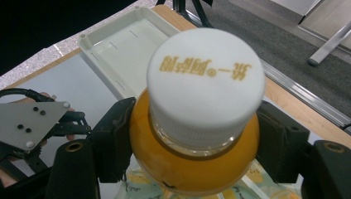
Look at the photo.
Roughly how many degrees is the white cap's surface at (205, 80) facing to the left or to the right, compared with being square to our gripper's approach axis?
2 deg left
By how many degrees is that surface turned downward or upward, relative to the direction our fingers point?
40 deg up
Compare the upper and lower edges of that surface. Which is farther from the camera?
Upper
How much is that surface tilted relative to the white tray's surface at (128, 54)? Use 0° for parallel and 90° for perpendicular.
6 deg
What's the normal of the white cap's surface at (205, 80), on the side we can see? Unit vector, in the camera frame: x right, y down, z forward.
x=-0.02, y=-0.38, z=-0.93
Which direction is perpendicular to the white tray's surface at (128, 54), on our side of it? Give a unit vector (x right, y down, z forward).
x=-0.01, y=-0.47, z=-0.88
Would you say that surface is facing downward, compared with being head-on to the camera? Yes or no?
No
